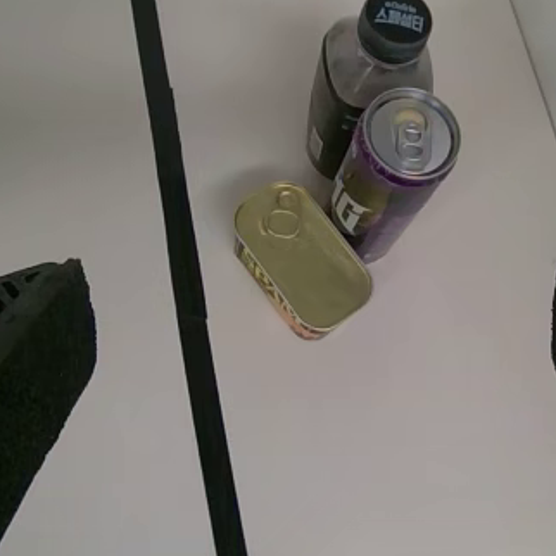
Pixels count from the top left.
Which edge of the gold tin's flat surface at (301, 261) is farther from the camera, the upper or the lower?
The upper edge.
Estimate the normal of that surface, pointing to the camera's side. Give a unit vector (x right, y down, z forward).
x=0.04, y=-0.26, z=-0.96
